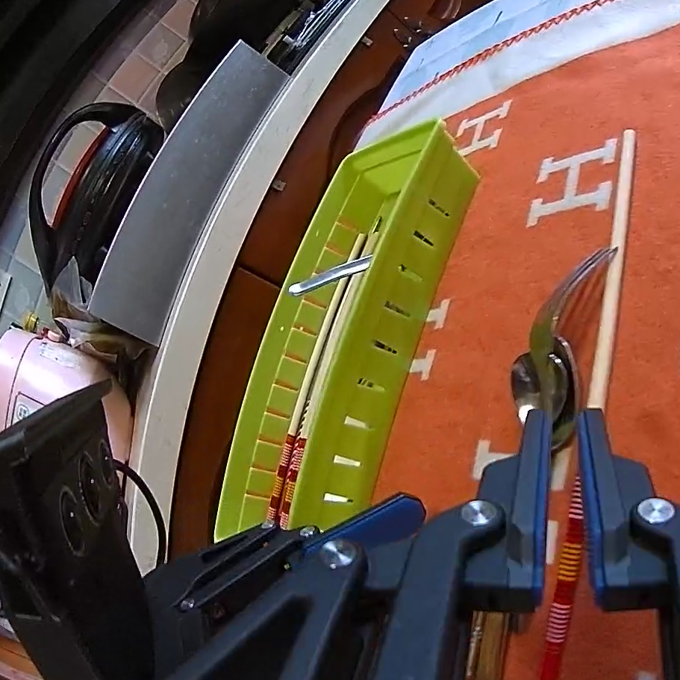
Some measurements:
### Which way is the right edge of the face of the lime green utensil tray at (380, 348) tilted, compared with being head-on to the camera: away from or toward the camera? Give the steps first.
Normal (right, down, forward): [0.55, 0.14, -0.82]
Result: away from the camera

